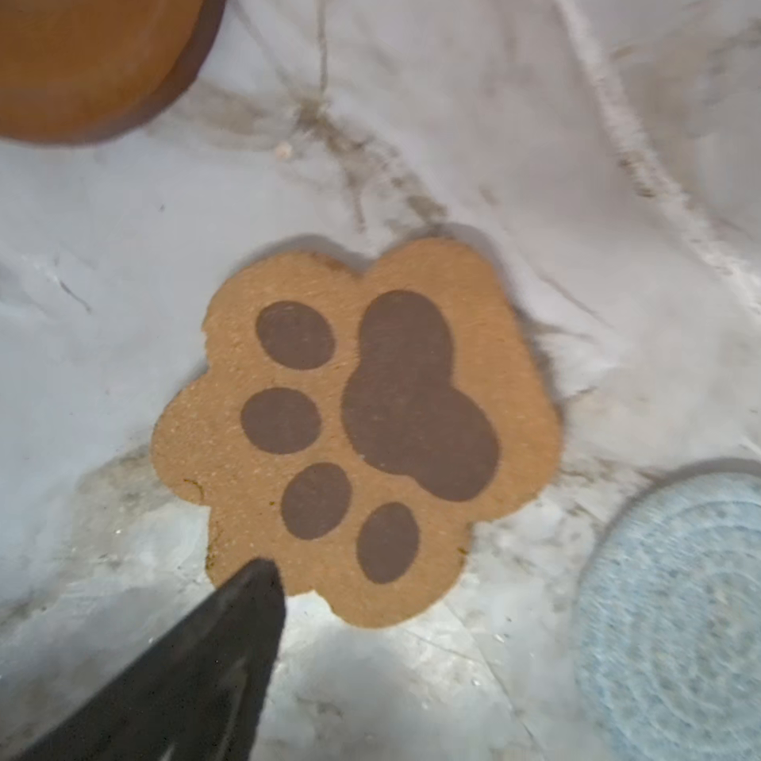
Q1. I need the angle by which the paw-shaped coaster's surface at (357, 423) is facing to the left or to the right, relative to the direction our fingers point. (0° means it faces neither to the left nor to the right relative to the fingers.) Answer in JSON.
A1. {"direction": "right", "degrees": 6}

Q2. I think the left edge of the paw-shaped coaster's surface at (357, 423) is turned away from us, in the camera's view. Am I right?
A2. Yes

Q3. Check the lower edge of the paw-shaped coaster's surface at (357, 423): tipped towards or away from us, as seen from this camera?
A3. Away

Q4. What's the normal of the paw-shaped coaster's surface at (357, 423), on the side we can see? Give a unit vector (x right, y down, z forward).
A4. (-0.19, 0.19, -0.96)

